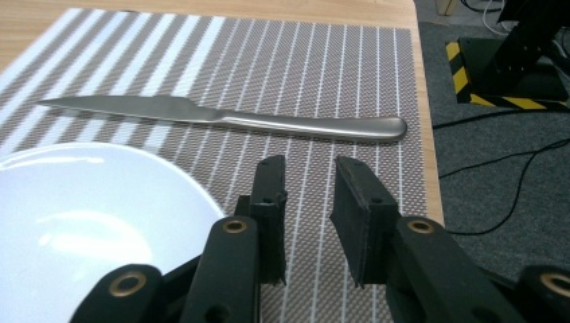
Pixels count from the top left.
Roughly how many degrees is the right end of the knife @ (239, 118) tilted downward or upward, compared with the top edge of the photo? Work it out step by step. Ends: right (405, 137); left (38, 94)
Result: down by 7 degrees
